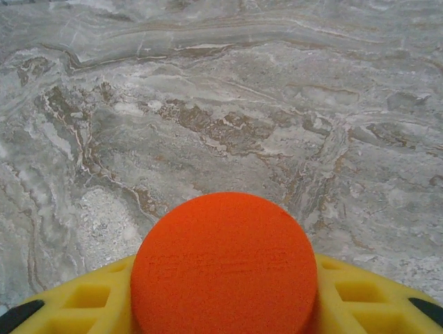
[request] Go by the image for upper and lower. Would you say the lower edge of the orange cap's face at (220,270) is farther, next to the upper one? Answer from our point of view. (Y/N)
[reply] N
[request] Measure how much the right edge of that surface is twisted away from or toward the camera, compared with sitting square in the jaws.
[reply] toward by 4 degrees
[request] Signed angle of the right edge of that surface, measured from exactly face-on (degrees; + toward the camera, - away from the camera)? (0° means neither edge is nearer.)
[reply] 5
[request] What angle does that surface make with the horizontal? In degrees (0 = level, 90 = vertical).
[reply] 15 degrees
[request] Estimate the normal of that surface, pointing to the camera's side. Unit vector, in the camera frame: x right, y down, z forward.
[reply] (-0.09, -0.63, -0.77)
